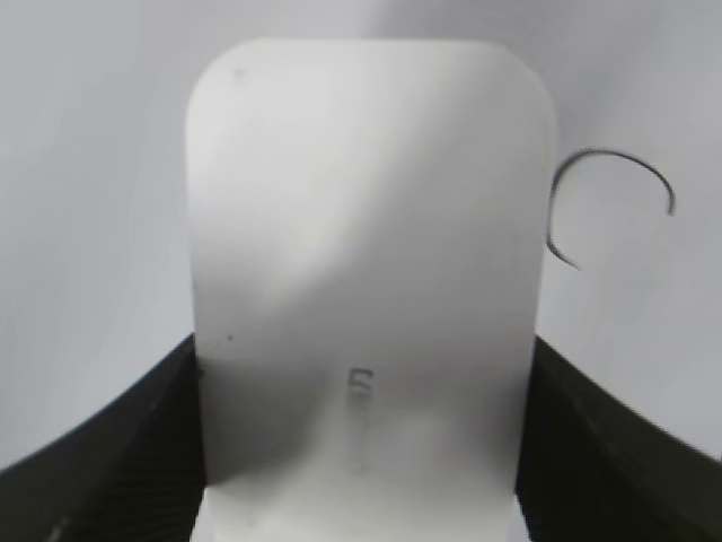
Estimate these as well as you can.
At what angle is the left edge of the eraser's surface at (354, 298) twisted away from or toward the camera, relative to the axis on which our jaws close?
4 deg away.
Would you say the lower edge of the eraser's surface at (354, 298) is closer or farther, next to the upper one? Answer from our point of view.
Farther.
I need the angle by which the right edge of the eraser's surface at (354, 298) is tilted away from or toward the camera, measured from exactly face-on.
4 deg toward.
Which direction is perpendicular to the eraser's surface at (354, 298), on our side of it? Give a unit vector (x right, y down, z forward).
x=-0.05, y=0.28, z=-0.96
